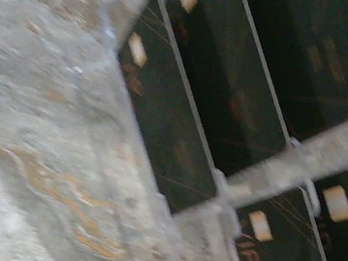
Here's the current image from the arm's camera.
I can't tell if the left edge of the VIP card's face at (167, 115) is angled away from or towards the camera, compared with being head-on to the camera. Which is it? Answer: Away
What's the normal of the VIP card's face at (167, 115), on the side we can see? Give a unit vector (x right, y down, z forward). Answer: (-0.79, 0.07, -0.61)
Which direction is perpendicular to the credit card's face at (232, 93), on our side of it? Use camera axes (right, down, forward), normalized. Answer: (-0.76, 0.02, -0.65)
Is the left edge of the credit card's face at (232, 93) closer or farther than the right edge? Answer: Farther
